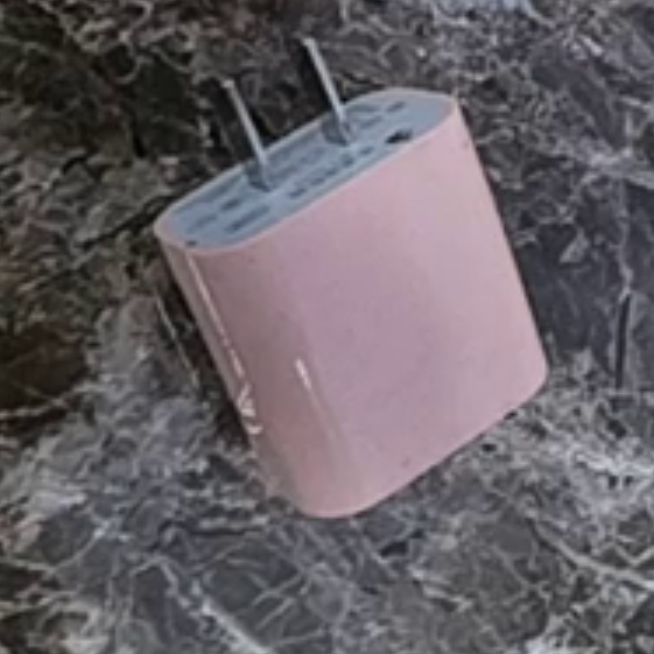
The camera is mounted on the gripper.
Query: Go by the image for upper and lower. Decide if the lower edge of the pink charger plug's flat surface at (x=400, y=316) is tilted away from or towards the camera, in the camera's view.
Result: Away.
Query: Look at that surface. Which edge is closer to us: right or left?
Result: Left.
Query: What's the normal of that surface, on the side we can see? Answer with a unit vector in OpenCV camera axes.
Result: x=0.47, y=0.25, z=-0.85
